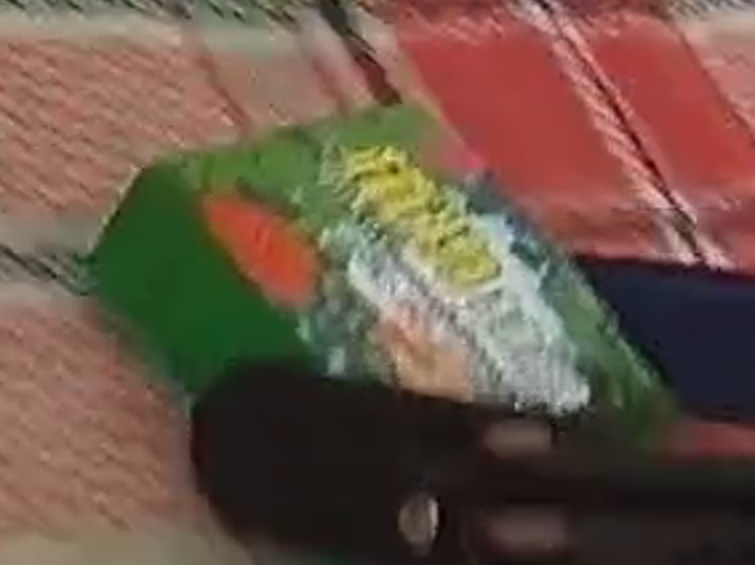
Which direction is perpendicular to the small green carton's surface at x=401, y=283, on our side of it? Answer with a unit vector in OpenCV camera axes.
[0.49, -0.66, -0.57]
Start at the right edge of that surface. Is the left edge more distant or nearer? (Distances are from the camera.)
nearer
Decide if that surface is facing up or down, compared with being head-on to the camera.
up
